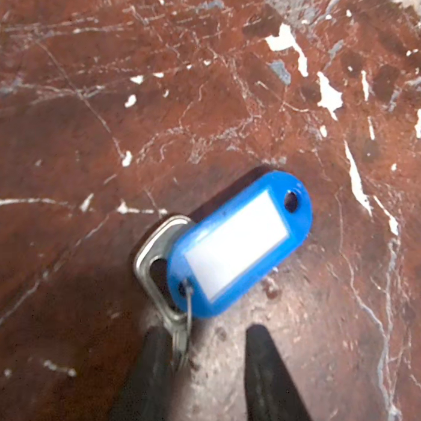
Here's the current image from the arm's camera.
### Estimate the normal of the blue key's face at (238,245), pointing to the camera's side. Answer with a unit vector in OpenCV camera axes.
x=0.36, y=0.02, z=-0.93

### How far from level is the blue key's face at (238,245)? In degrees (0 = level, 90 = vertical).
2°

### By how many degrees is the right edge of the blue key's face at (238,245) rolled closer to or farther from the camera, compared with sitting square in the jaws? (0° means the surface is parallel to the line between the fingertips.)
farther from the camera by 20°

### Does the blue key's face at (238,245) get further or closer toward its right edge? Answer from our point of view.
further

